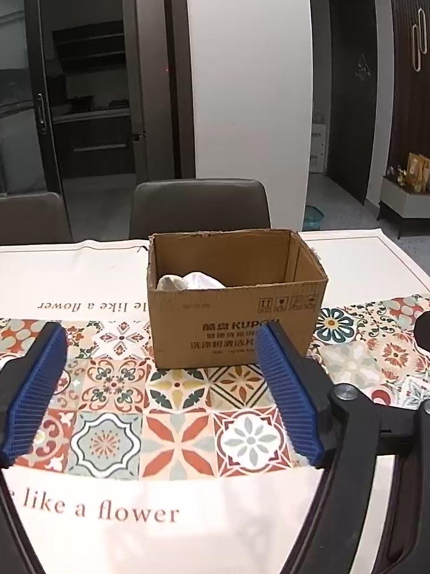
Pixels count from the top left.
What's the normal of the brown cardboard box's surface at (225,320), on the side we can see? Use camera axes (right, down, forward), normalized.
[0.11, 0.61, -0.79]
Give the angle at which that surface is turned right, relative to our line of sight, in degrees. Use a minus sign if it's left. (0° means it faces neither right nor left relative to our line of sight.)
10
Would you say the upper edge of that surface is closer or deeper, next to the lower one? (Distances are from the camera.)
Closer
